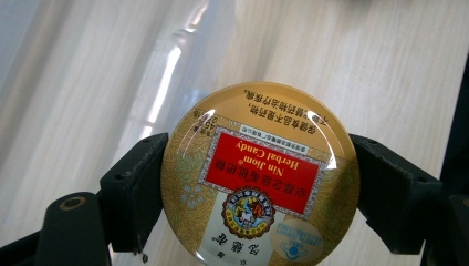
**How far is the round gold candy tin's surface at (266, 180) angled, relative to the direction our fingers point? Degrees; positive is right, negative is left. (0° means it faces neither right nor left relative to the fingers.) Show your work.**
Normal (right, down, forward): (-0.02, -0.03, -1.00)
Fingers: (0.00, -0.30, 0.95)
Result: -1

